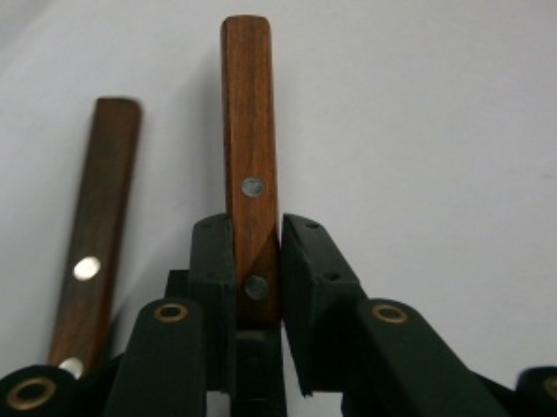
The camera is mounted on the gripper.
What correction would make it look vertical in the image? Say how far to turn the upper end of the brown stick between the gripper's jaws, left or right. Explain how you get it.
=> Ends: upper [244, 16]; lower [258, 328]
Result: turn it right by 3°
